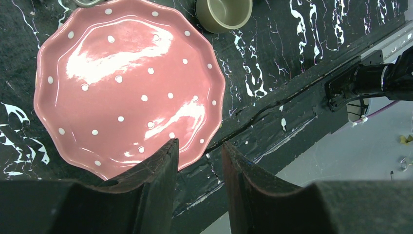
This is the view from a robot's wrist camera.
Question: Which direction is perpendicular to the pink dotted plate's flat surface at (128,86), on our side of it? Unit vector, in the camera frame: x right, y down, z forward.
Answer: (0.47, 0.09, -0.88)

